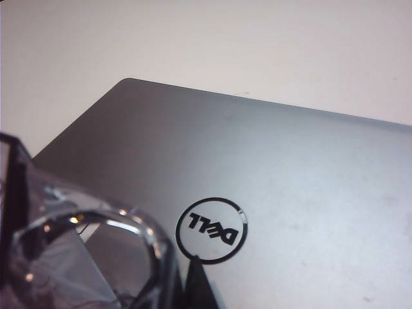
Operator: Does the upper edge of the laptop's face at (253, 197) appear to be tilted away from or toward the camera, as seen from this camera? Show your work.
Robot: Normal (right, down, forward): [-0.19, -0.67, -0.72]
Result: Away.
